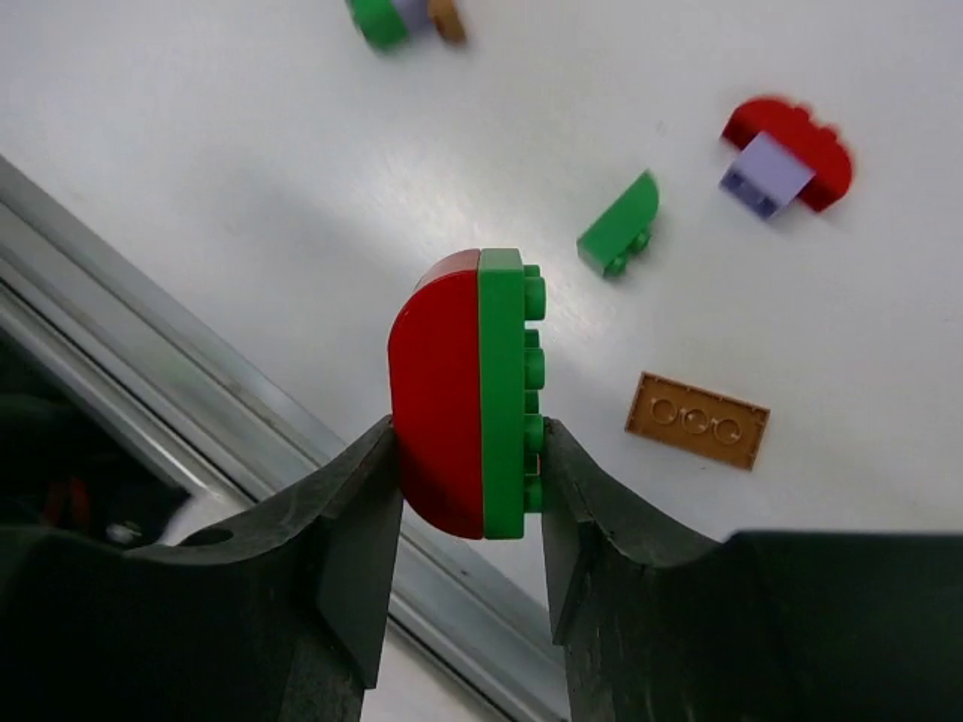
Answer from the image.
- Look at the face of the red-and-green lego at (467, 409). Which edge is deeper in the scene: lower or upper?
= lower
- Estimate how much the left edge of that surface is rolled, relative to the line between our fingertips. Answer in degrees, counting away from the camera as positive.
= 2
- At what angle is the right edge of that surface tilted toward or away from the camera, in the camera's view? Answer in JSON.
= {"direction": "toward", "degrees": 5}
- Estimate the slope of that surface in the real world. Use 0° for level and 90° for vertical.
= 20°
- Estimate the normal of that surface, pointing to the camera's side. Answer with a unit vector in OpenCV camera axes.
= (-0.06, 0.32, -0.95)
